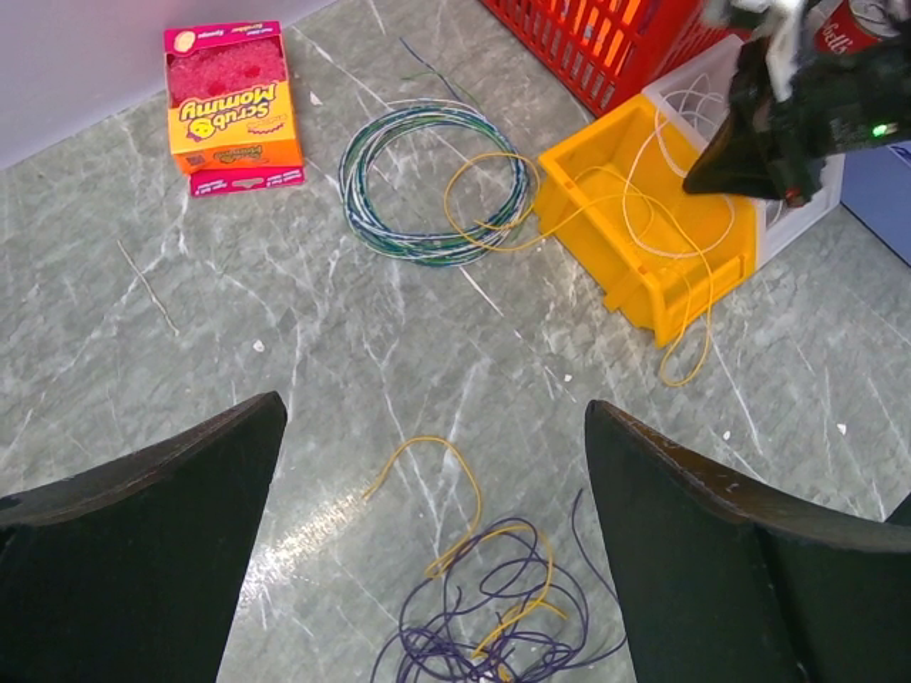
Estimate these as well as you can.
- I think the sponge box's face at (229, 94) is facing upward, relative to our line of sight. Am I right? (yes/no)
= Yes
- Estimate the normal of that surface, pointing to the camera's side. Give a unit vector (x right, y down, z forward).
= x=0.08, y=-0.31, z=-0.95
